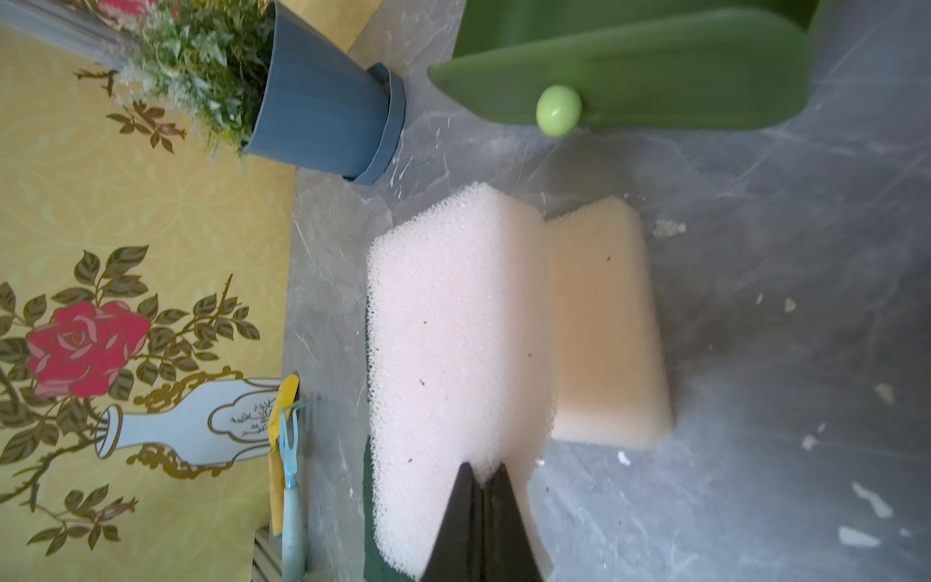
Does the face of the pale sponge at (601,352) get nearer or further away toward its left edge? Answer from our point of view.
Further away.
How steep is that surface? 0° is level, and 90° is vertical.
3°.
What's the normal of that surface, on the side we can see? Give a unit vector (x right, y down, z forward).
(-0.67, -0.12, -0.73)
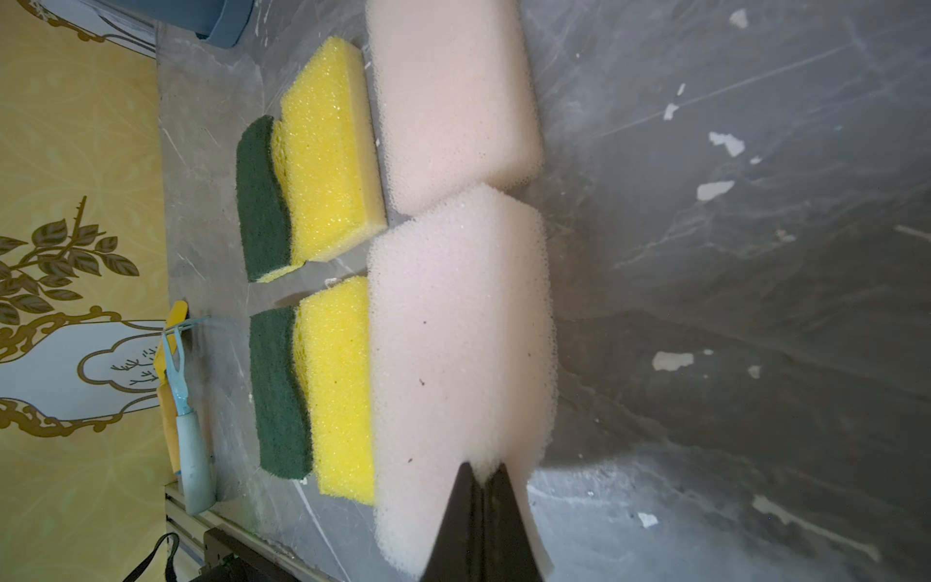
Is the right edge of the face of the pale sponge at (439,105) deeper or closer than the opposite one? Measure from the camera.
Closer.
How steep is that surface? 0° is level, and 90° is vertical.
2°.
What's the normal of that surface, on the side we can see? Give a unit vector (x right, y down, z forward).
(-0.57, -0.01, -0.82)
